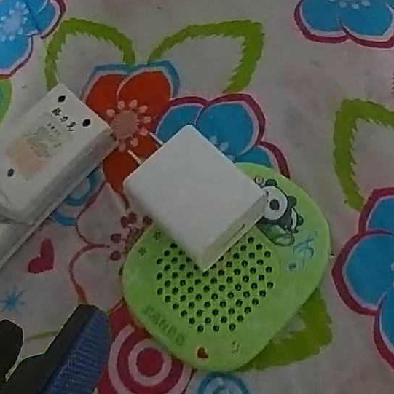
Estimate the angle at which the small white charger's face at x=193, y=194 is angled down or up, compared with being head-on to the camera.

Up by 21 degrees.

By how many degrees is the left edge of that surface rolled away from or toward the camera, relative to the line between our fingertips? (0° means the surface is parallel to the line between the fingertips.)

Away by 1 degree.

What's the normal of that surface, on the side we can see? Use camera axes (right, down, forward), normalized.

(-0.13, -0.34, -0.93)

